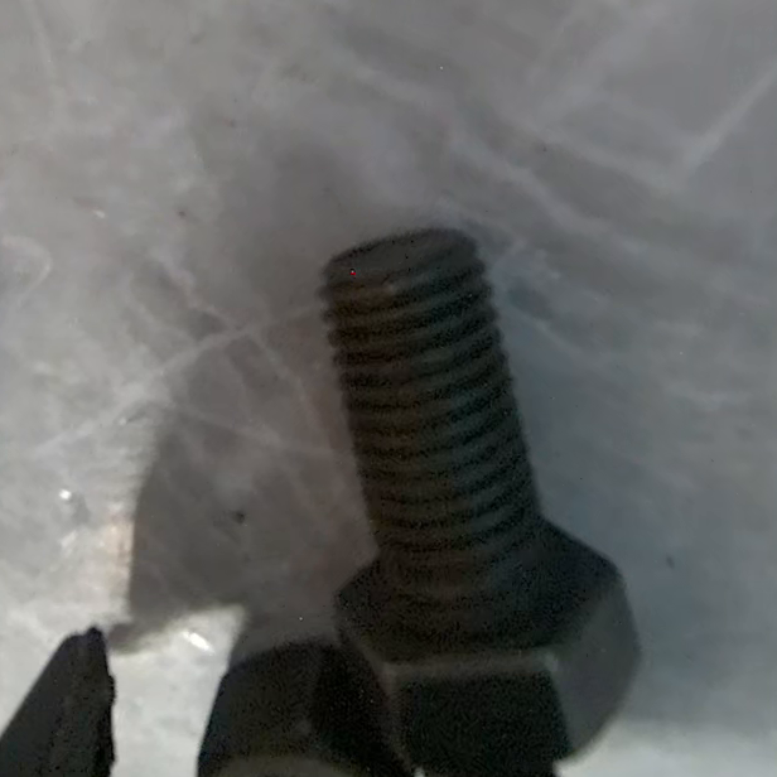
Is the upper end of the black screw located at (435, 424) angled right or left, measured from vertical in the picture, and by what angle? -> left by 13 degrees
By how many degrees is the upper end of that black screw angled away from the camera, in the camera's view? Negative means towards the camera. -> -19
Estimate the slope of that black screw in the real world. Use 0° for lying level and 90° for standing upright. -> 10 degrees
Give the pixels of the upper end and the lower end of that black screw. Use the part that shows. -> (391, 237) and (485, 634)
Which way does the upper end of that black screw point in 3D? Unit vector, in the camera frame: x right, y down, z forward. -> x=-0.23, y=-0.94, z=-0.26
